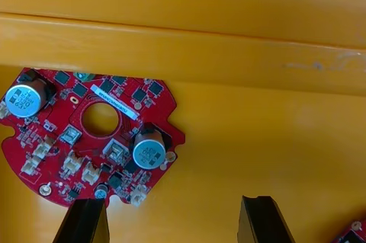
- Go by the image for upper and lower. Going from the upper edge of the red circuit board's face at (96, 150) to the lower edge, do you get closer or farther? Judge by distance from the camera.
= farther
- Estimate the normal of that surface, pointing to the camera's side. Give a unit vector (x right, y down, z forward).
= x=0.12, y=0.34, z=-0.93
